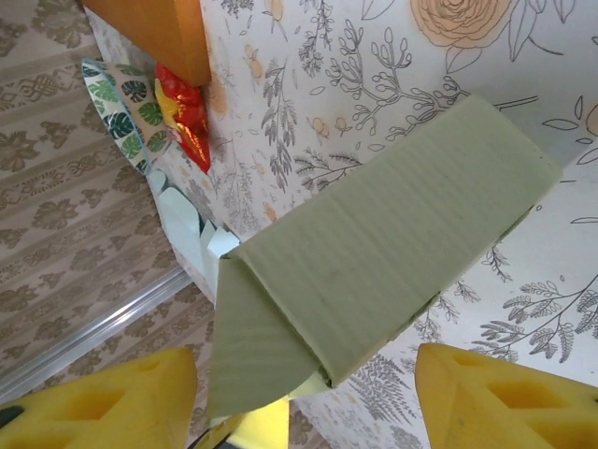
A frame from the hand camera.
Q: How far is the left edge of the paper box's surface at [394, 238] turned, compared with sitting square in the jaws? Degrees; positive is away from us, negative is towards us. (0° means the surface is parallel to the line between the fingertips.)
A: -7
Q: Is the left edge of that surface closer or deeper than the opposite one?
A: Closer
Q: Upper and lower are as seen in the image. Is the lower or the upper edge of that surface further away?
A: The upper edge
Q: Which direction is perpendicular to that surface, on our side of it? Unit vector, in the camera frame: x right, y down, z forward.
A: (0.11, -0.38, -0.92)
